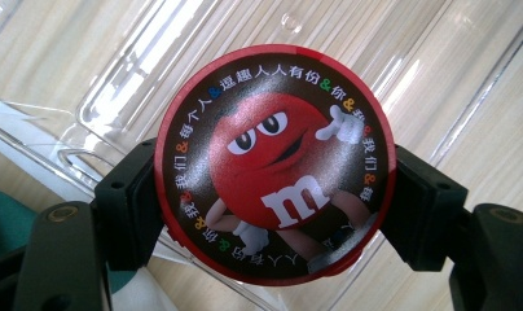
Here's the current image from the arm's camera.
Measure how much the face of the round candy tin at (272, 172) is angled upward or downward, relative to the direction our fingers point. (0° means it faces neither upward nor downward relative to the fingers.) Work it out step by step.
Normal (right, down, forward): x=0.04, y=0.07, z=-1.00
Fingers: x=-0.04, y=-0.30, z=0.95
Result: 14° up
